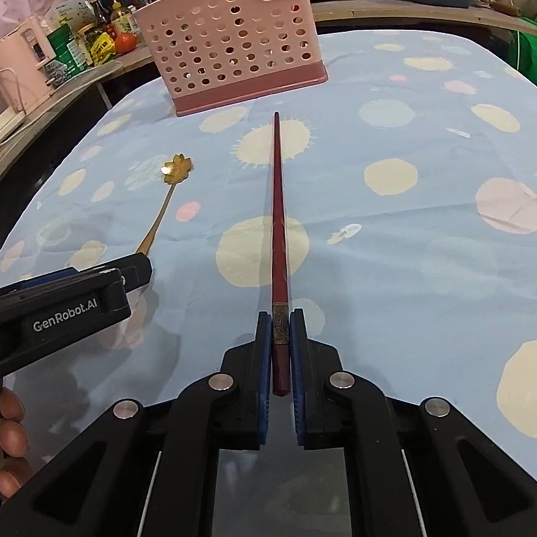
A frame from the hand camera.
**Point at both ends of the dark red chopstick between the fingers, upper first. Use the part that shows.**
column 276, row 112 and column 282, row 396

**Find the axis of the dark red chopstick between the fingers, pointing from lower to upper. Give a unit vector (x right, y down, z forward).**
[0.01, -0.77, 0.64]

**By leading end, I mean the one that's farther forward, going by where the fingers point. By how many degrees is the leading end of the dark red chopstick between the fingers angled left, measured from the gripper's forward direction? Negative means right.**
1

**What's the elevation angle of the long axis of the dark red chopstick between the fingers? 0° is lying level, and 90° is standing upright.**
5°

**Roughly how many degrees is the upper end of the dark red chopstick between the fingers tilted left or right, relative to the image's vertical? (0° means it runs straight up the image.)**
1° left

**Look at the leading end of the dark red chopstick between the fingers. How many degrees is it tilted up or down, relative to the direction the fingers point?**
31° up

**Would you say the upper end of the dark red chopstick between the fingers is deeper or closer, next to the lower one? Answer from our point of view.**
deeper

